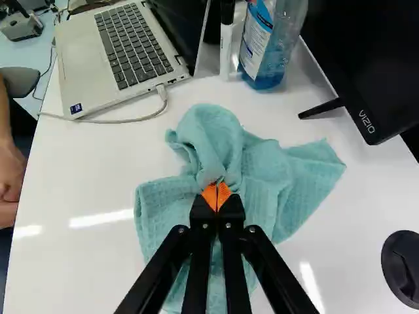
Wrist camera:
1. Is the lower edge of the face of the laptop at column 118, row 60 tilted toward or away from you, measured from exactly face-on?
toward
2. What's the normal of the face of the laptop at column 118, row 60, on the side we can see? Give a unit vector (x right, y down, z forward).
[-0.04, -0.39, -0.92]
